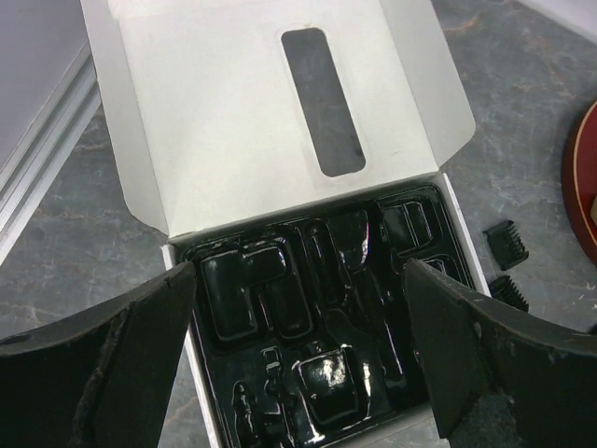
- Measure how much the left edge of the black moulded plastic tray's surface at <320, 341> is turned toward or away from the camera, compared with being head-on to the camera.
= 15 degrees toward.
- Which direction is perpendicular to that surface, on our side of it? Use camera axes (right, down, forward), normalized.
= (0.20, -0.18, -0.96)
